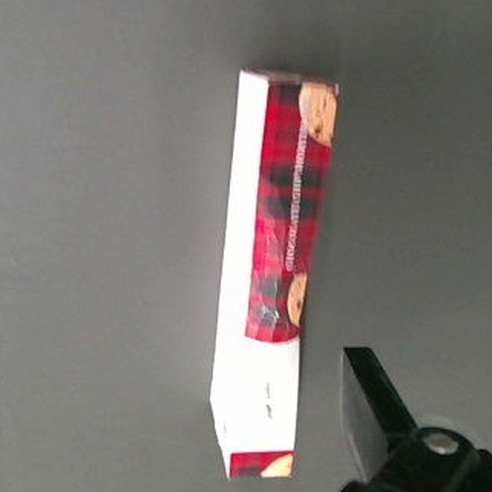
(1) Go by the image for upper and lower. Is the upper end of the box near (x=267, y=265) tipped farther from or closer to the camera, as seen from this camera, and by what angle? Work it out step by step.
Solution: Ends: upper (x=284, y=72); lower (x=249, y=479)
Axis, lower to upper (right, down, forward): [0.08, -0.95, -0.30]
Result: 21 degrees closer to the camera
